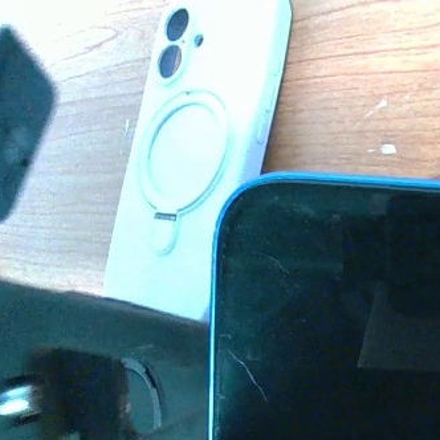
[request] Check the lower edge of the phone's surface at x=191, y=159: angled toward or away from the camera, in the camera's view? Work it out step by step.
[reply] Normal (right, down, forward): x=-0.70, y=-0.25, z=-0.67
Result: toward
